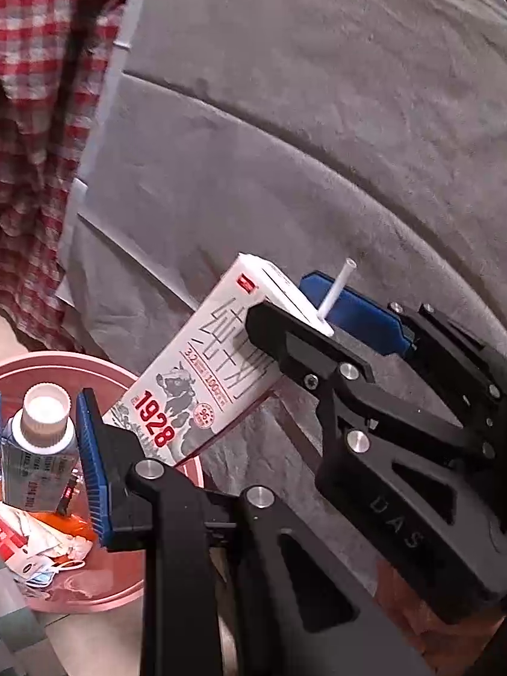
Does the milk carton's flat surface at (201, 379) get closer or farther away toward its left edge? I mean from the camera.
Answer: farther away
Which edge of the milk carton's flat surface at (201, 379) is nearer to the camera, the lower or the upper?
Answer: the upper edge
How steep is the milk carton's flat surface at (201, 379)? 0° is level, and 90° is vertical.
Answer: 77 deg
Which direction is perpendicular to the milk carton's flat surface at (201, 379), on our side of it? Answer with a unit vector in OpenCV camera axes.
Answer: x=-0.35, y=0.15, z=-0.93
